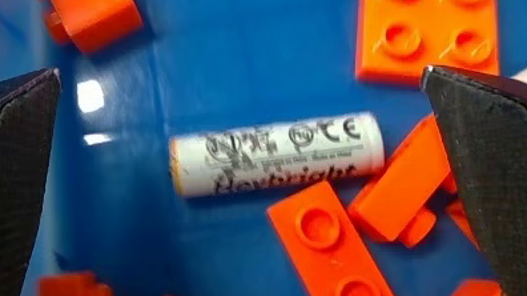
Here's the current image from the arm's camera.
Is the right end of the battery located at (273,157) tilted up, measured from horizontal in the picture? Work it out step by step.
Ends: right (382,139); left (171,174)
Result: Yes
